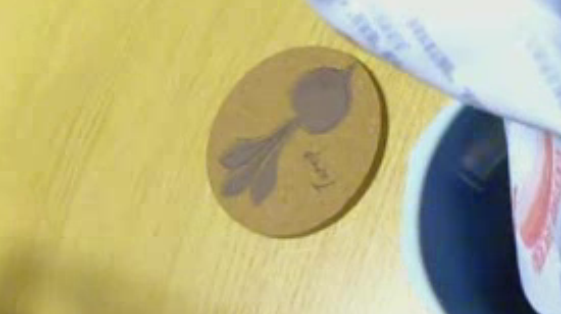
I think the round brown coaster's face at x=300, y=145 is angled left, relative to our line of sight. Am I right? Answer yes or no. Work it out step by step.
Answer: Normal (right, down, forward): (-0.56, -0.28, -0.78)
Result: yes
